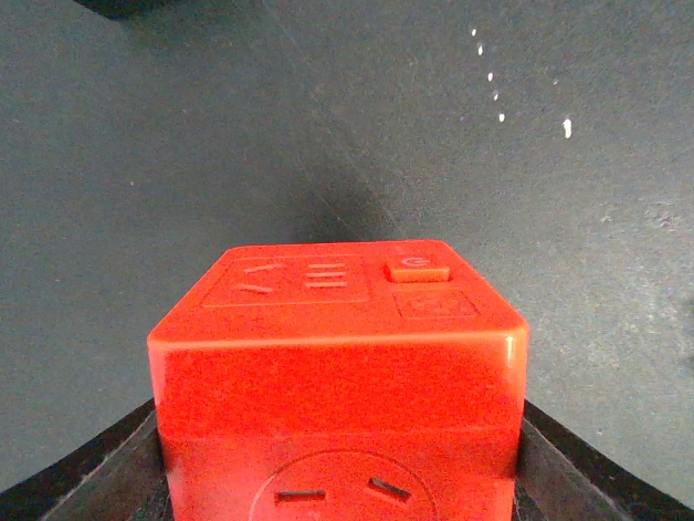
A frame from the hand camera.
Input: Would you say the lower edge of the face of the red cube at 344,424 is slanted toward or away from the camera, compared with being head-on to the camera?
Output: Away
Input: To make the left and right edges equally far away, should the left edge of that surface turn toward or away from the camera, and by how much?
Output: 0°
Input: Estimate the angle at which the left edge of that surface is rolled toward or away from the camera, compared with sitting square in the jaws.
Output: 1° toward
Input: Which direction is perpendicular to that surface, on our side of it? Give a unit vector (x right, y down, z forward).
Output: x=0.01, y=0.23, z=-0.97
